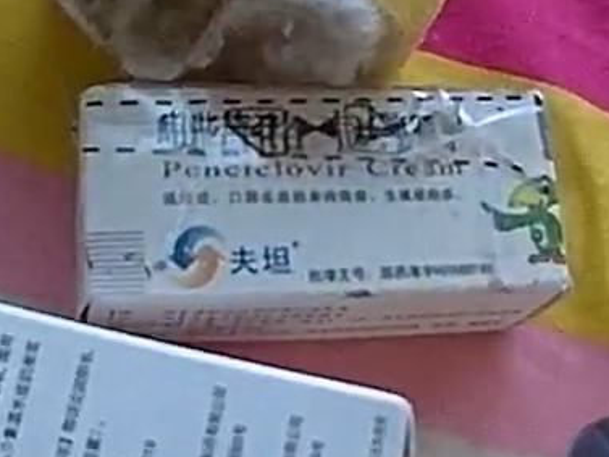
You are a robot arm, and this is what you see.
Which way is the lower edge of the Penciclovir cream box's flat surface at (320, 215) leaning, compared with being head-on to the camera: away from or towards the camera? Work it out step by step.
Normal (right, down, forward): [0.21, -0.30, -0.93]
Result: Towards.
